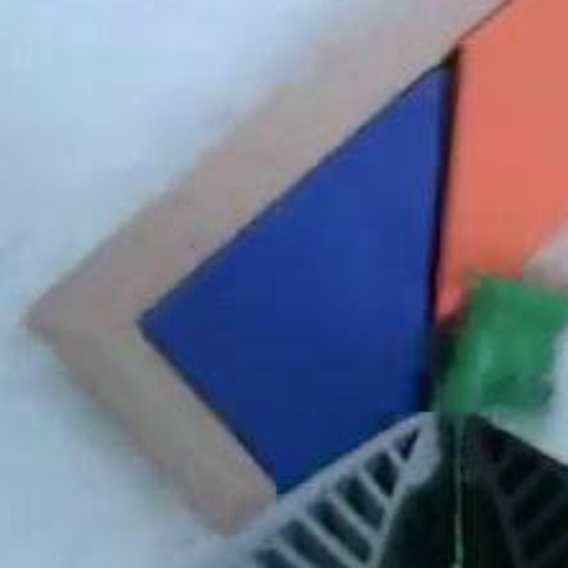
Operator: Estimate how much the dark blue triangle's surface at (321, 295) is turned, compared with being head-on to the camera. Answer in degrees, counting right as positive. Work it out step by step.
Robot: Normal (right, down, forward): (-0.12, 0.07, -0.99)
Result: -5
